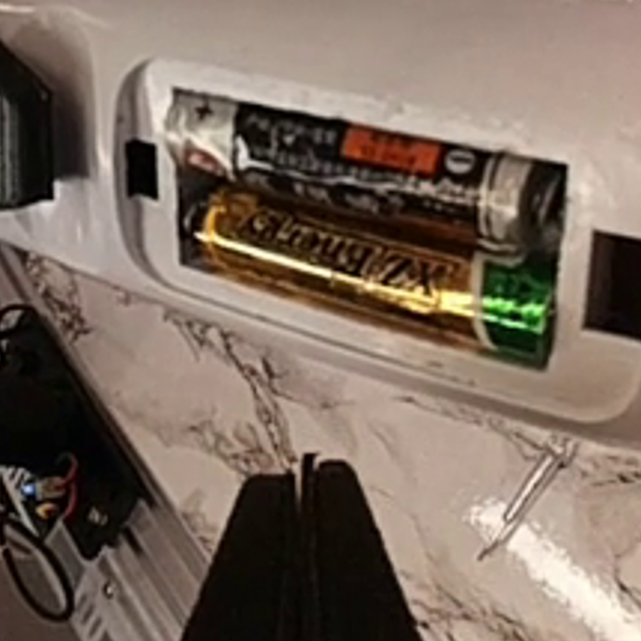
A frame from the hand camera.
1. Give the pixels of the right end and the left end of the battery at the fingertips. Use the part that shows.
(557,323) and (185,220)
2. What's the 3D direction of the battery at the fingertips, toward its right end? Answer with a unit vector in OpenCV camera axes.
(0.84, 0.27, -0.47)
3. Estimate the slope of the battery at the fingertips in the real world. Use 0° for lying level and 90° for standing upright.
17 degrees
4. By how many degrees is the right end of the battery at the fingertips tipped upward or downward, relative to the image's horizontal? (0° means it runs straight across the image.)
16 degrees downward
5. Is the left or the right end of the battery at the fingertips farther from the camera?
the left end
